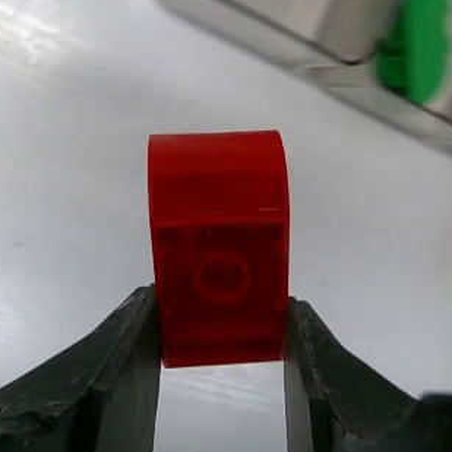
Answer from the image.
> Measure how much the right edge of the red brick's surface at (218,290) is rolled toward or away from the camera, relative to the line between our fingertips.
Away by 8 degrees.
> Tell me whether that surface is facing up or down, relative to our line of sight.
Down.
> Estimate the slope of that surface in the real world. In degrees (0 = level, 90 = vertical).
13 degrees.
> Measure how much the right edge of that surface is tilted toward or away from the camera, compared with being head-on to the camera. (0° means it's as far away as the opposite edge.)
Away by 6 degrees.
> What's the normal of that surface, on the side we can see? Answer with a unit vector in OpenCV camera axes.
(0.10, 0.39, -0.92)
